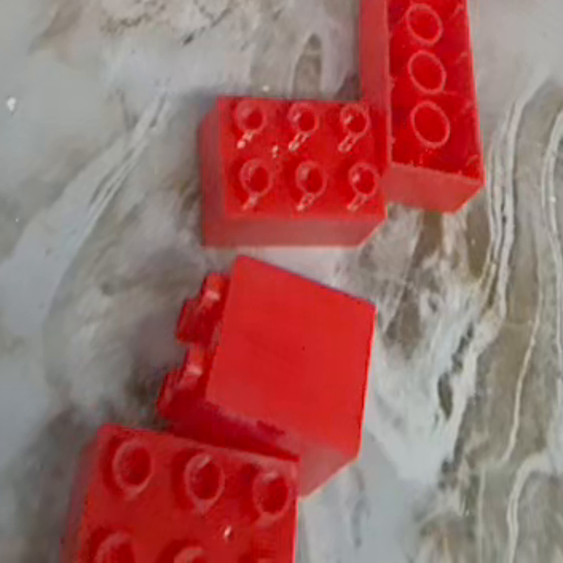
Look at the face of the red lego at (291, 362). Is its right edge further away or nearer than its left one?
further away
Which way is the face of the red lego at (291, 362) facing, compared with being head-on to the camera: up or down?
up
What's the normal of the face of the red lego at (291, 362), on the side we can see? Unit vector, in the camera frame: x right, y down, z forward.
(0.36, -0.34, -0.87)
